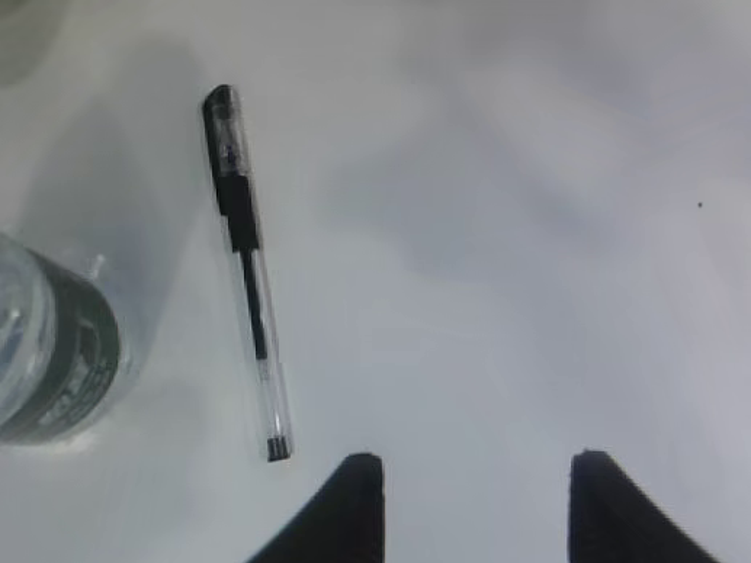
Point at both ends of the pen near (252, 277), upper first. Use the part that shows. (214, 85) and (287, 458)
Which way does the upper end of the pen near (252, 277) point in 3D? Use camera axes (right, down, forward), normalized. x=-0.19, y=-0.97, z=0.13
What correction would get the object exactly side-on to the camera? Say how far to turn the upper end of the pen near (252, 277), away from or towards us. turn it towards us by 10 degrees
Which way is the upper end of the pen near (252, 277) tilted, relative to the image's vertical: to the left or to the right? to the left
